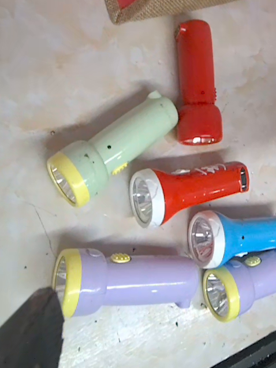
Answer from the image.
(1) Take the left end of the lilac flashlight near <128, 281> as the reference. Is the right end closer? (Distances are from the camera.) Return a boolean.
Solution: false
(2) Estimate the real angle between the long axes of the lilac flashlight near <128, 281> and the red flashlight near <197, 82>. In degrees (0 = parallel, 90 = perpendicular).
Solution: 84°
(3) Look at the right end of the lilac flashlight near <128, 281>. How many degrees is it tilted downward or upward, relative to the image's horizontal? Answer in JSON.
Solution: {"direction": "none", "degrees": 0}
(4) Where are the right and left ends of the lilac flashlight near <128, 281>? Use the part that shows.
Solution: <201, 281> and <52, 281>
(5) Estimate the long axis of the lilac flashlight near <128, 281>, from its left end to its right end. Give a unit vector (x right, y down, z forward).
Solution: [0.87, 0.14, 0.46]
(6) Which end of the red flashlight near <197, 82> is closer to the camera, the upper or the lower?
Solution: the lower end
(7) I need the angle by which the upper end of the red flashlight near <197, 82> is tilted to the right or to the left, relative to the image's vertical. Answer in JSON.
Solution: {"direction": "left", "degrees": 4}
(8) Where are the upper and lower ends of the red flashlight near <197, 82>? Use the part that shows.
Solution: <193, 20> and <201, 144>
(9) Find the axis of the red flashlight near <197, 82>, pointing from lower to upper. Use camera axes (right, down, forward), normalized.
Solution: [-0.03, -0.99, 0.13]
